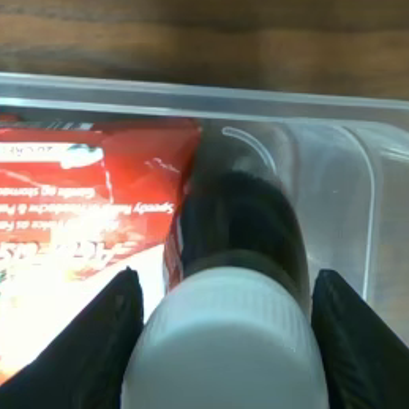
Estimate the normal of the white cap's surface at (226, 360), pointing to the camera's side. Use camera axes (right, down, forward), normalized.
[-0.05, -0.05, -1.00]
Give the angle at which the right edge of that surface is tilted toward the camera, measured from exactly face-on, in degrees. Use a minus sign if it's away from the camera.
0
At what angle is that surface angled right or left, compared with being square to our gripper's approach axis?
0°
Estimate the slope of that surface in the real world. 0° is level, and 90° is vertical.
18°
